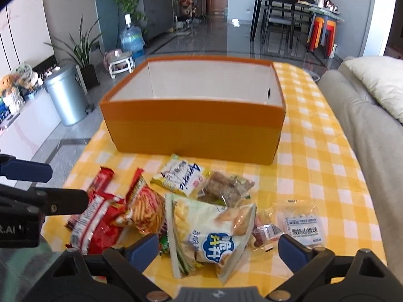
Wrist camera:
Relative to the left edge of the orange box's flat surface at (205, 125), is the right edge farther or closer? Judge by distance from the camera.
Closer

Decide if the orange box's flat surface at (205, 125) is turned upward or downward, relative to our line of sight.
Downward

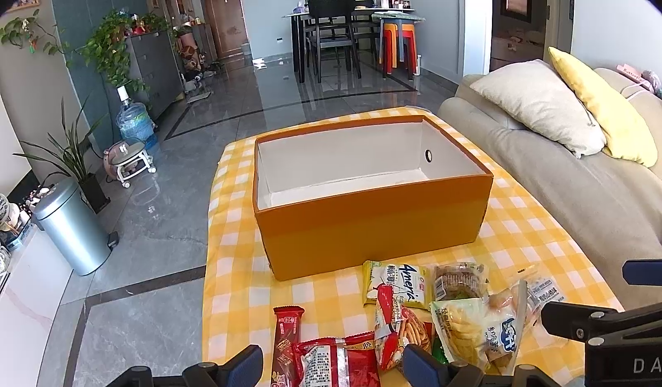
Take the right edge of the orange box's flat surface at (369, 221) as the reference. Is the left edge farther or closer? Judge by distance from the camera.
Closer

